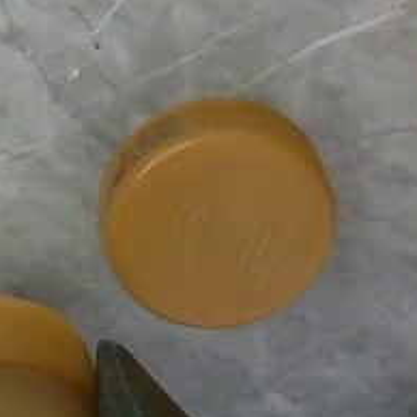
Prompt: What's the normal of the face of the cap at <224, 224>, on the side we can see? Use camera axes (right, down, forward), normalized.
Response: x=0.14, y=0.42, z=-0.89

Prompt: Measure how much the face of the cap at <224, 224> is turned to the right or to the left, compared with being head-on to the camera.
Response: Right by 10 deg

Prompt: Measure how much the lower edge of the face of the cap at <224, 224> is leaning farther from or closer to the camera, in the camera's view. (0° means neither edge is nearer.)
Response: Farther by 27 deg

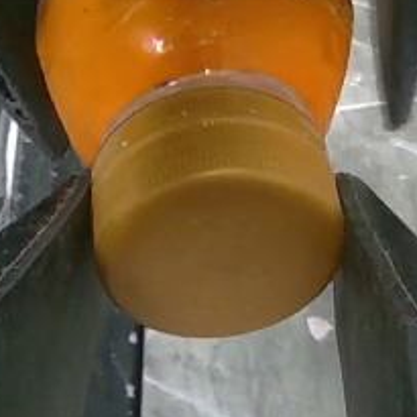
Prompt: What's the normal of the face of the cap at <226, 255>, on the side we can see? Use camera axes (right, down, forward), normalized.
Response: x=0.09, y=0.69, z=-0.72

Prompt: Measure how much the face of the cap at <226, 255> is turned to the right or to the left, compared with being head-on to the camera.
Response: Right by 9 deg

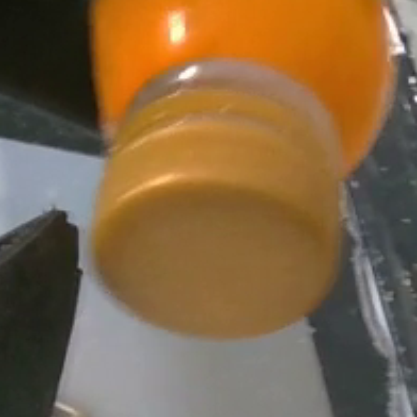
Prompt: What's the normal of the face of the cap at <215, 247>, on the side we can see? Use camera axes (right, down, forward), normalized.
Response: x=-0.08, y=0.64, z=-0.77

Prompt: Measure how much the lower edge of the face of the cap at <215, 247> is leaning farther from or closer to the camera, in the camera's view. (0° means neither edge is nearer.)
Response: Farther by 42 deg

